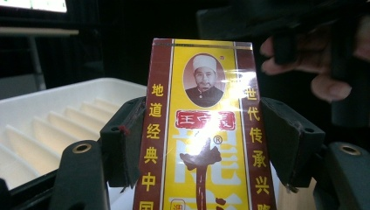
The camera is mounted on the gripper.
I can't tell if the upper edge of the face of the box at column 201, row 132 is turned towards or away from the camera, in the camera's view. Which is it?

away from the camera

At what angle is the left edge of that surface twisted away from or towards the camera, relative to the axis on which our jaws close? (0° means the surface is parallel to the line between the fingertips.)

towards the camera by 2 degrees

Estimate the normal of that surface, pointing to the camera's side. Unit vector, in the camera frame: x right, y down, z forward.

(0.04, -0.41, -0.91)

